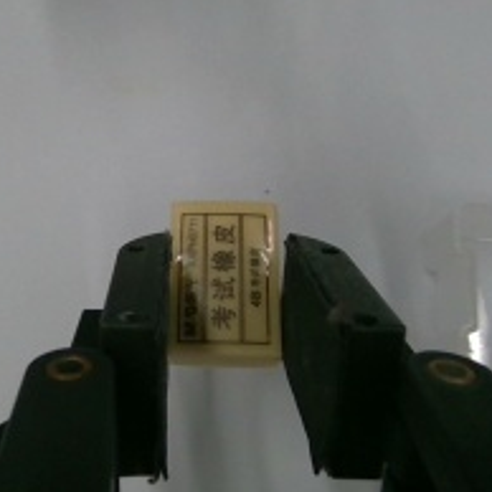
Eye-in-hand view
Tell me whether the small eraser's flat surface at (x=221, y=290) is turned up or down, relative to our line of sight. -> up
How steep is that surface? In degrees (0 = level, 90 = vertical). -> 4°
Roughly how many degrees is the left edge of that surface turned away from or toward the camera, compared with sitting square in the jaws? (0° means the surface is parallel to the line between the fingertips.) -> 4° away from the camera
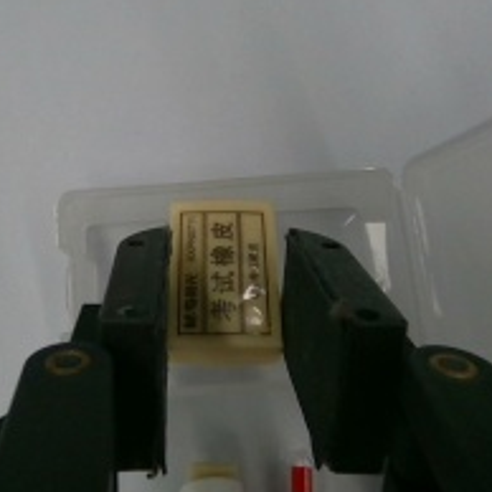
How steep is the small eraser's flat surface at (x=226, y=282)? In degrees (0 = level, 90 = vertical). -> 2°
